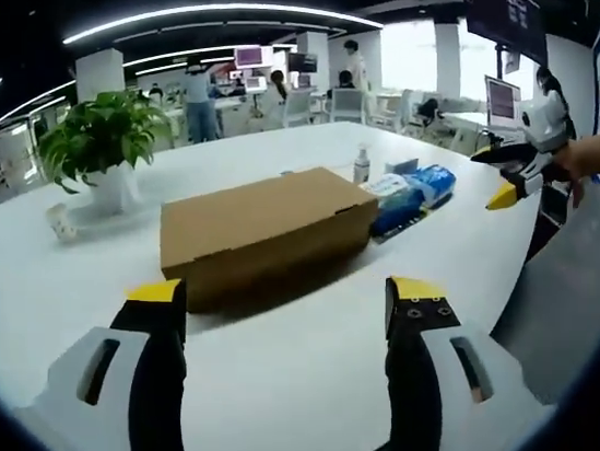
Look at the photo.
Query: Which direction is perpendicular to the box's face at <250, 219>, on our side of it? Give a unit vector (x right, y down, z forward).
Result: x=-0.02, y=-0.81, z=-0.59
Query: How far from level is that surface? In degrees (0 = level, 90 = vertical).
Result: 1°.
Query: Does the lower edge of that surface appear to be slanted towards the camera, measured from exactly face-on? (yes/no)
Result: Yes.
